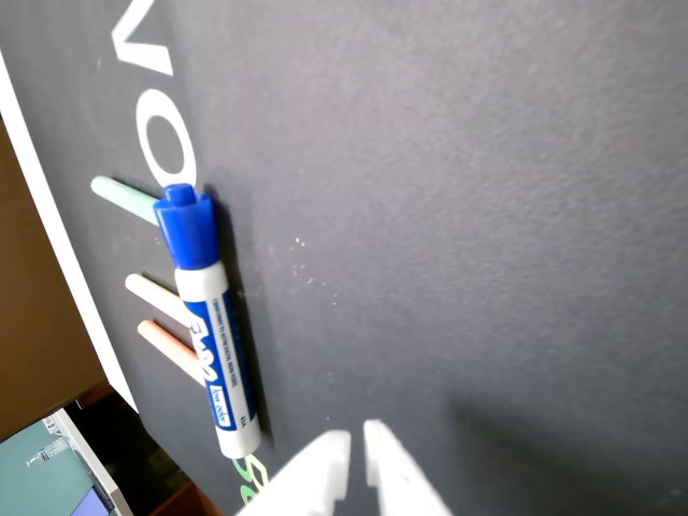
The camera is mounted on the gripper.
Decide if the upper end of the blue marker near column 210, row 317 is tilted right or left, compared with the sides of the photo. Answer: Left
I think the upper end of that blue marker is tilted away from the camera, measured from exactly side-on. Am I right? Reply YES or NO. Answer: NO
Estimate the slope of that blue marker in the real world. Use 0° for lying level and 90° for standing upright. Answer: 0 degrees
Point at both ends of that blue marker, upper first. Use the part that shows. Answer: column 176, row 184 and column 245, row 456
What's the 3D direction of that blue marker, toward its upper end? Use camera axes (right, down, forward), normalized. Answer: (-0.07, -0.91, -0.40)
